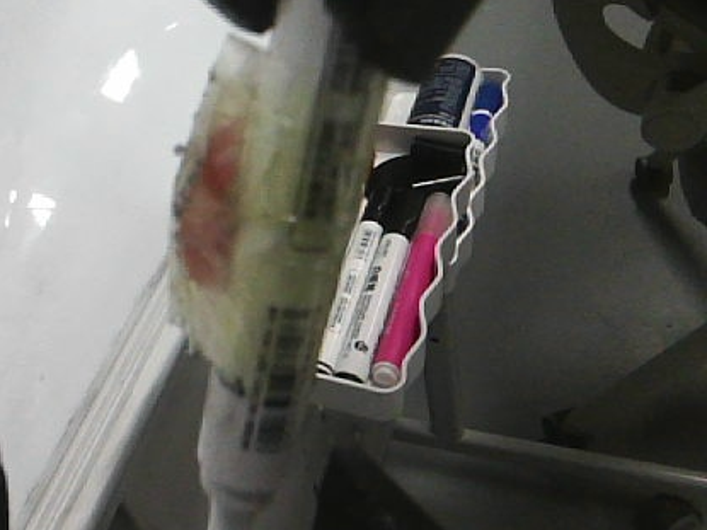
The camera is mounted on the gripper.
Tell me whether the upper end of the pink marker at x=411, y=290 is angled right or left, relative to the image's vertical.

right

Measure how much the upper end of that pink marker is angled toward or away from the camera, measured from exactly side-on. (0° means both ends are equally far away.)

away by 41°

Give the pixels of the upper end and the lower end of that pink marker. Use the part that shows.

x=442, y=193 and x=381, y=387

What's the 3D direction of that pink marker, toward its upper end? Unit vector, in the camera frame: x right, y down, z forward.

x=0.26, y=-0.71, z=0.65

